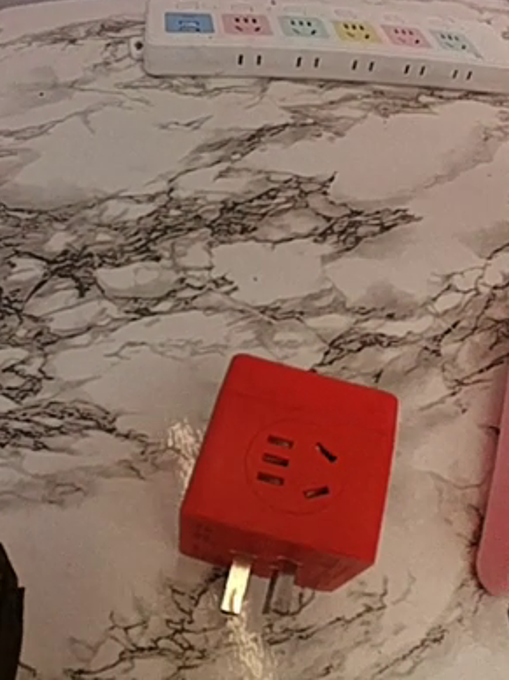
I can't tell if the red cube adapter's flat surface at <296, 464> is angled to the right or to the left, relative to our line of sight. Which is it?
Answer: To the right
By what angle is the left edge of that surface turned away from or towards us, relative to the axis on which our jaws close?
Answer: 8° towards us
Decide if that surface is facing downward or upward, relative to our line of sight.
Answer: Upward
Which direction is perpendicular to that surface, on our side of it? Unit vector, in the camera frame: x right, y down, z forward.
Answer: (0.12, -0.54, -0.84)
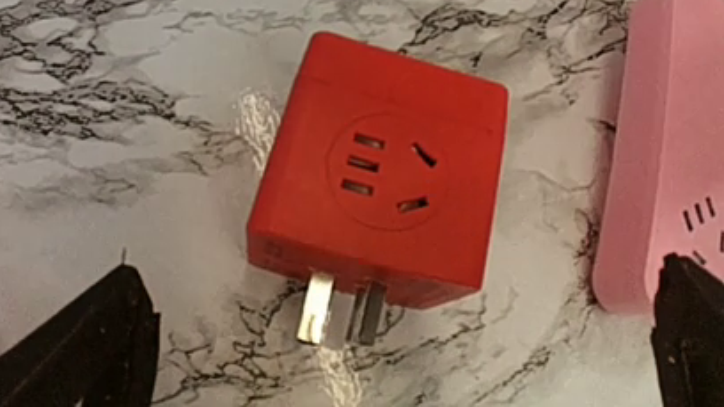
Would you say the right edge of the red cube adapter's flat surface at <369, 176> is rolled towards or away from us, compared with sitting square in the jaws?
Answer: Away from us
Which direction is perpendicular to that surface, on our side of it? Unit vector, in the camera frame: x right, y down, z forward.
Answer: (0.17, -0.25, -0.95)
